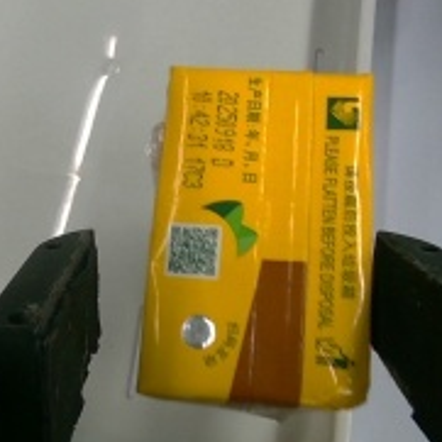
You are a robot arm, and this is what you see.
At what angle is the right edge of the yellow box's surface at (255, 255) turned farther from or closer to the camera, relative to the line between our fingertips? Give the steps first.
Normal (right, down, forward): [-0.01, -0.25, -0.97]
Line between the fingertips: [1.00, 0.01, 0.06]
Result: 4 degrees closer to the camera
